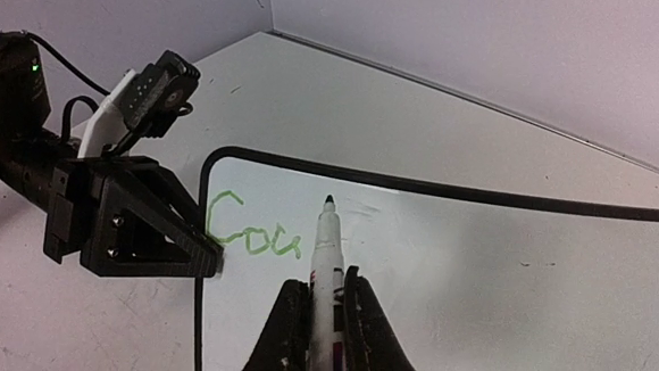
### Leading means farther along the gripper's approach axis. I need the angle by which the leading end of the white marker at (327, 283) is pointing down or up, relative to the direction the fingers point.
Down by 14 degrees

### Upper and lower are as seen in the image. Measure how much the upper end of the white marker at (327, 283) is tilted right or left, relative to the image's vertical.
Right by 1 degree

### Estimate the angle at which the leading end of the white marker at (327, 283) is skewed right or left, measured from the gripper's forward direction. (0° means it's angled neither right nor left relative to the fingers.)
Right by 1 degree

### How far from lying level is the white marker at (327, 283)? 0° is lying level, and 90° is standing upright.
20 degrees

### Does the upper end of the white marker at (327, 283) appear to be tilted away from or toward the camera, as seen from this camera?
Away

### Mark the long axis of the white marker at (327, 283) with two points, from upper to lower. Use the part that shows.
(328, 196) and (326, 370)

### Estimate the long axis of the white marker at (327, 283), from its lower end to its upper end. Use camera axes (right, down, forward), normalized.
(0.00, -0.43, 0.90)

